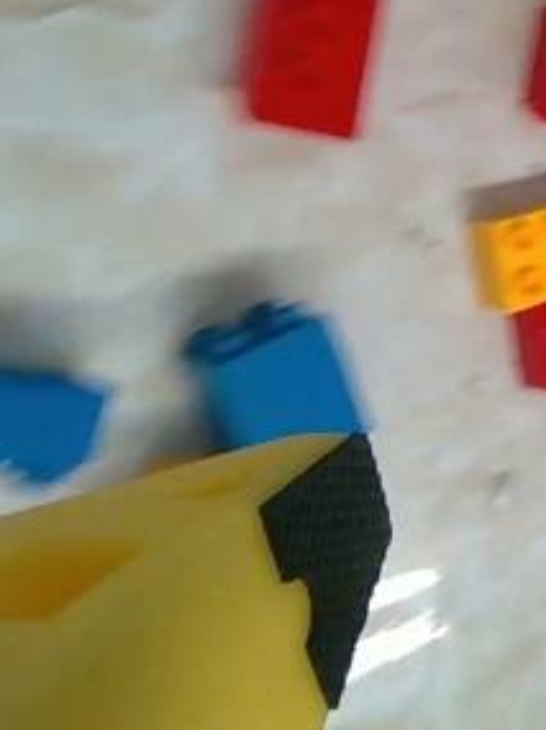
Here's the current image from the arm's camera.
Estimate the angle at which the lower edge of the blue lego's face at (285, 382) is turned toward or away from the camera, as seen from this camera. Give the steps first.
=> Normal (right, down, forward): [0.36, 0.12, -0.92]
Result: 8 degrees away
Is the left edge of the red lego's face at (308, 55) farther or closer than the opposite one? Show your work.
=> Normal (right, down, forward): [0.33, 0.11, -0.94]
Result: closer
